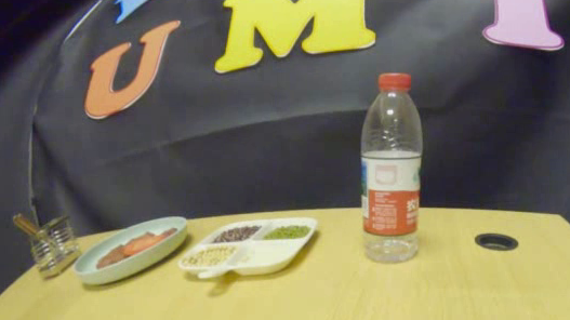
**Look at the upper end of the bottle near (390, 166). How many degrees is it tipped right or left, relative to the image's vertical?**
0°

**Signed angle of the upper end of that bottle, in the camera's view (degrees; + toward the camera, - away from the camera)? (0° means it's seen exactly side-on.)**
3

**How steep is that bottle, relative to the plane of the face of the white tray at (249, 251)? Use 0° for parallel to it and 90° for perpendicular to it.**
84°

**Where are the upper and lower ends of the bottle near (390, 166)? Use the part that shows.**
(393, 73) and (392, 262)

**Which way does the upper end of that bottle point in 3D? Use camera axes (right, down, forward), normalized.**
[-0.09, -1.00, 0.00]

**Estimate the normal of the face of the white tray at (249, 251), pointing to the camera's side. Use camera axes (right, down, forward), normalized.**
[-0.10, -0.99, -0.11]

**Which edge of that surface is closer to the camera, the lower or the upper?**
Lower

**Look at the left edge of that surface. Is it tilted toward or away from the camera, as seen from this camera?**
Away

